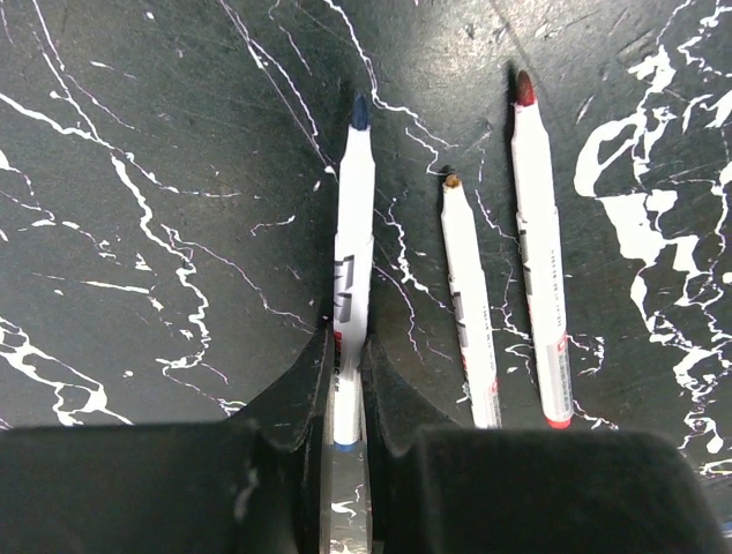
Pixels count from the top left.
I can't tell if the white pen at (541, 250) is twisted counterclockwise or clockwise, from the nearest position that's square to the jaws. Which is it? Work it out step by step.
Ends: upper (523, 71); lower (557, 427)
Axis, lower to upper (right, down, forward): [-0.30, -0.75, -0.58]
Fingers: [-0.01, -0.76, 0.65]
Result: CCW

